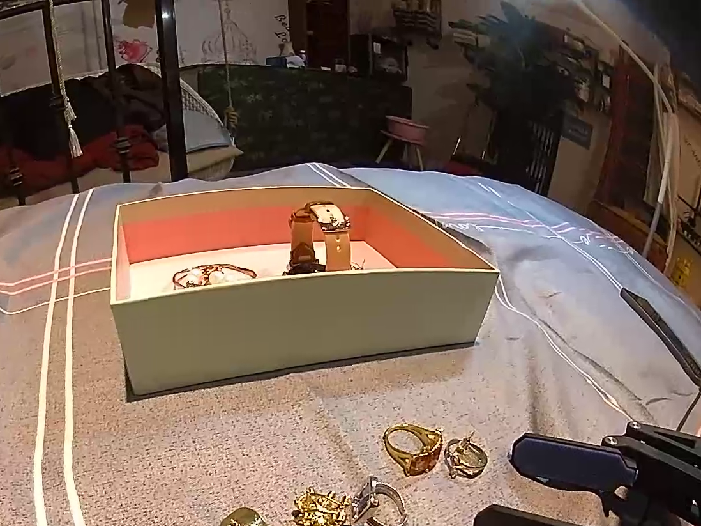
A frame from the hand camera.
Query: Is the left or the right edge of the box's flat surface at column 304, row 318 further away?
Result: the right edge
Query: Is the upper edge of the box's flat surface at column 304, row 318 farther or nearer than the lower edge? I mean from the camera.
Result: nearer
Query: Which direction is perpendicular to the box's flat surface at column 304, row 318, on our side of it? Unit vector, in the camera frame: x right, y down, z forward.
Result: (0.45, 0.40, -0.79)
